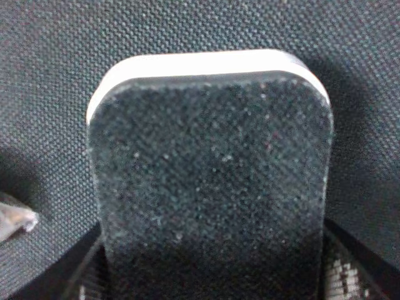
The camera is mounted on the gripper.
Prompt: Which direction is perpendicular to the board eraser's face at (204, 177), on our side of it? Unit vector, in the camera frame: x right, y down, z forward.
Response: (0.04, 0.35, -0.94)

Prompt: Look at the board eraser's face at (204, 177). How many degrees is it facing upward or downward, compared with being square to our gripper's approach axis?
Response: up by 2 deg

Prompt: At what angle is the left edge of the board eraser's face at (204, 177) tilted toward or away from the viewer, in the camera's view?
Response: toward by 3 deg

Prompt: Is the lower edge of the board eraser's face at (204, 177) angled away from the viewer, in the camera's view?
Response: yep

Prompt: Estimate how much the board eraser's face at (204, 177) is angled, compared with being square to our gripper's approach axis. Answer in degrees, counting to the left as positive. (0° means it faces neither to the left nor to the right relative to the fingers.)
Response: -2

